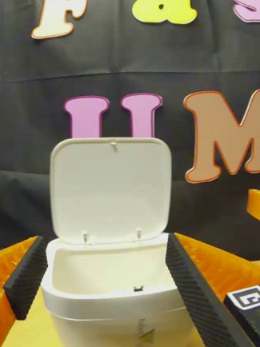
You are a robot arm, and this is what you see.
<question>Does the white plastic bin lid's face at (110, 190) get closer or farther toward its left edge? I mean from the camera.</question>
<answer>closer</answer>
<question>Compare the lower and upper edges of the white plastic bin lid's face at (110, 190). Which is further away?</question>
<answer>lower</answer>
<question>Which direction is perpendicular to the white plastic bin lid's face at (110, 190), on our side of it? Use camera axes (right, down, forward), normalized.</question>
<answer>[0.25, 0.20, -0.95]</answer>
